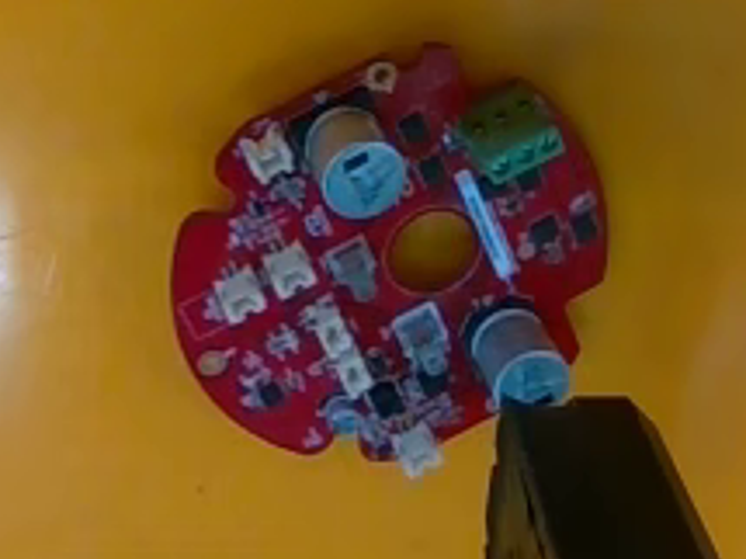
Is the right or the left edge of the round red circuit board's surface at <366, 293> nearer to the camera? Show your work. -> Normal (right, down, forward): (0.30, 0.55, -0.78)
Result: Left.
